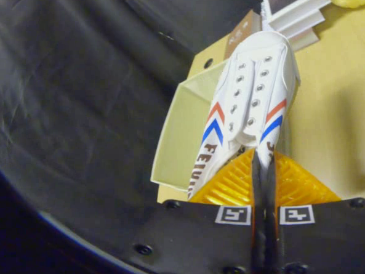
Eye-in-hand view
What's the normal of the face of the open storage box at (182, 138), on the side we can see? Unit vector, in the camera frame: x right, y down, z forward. (0.51, -0.08, -0.86)
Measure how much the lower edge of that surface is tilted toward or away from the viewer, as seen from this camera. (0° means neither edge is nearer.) toward by 5 degrees
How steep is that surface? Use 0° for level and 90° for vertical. 89 degrees
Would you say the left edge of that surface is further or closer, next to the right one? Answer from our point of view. closer
